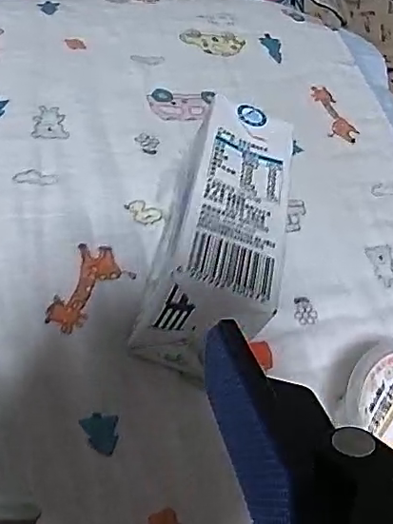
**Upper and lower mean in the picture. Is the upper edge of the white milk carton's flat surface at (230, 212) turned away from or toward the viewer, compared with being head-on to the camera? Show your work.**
Normal (right, down, forward): x=0.33, y=-0.55, z=-0.77
Result: Away from the viewer

